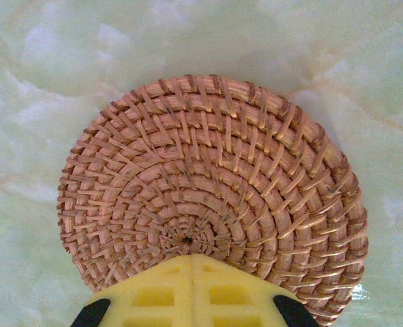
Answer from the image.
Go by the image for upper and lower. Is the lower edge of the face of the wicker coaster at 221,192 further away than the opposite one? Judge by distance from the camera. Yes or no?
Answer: Yes.
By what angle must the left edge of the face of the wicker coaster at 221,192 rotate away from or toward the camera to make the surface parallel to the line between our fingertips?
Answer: Turn it 14 degrees toward the camera.
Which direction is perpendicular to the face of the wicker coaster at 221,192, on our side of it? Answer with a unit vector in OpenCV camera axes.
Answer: [-0.20, 0.25, -0.95]
